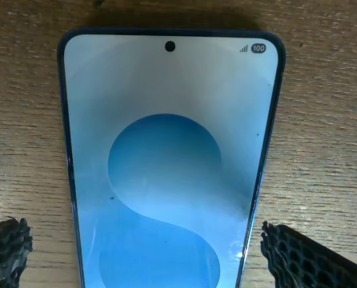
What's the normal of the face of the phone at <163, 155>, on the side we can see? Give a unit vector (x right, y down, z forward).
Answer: [0.06, 0.36, -0.93]
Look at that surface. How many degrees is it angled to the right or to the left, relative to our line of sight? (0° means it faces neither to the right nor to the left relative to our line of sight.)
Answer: 0 degrees
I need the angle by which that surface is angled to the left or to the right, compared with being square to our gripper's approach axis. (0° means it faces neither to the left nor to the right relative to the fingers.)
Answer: 2 degrees left
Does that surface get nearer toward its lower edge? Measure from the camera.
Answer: nope
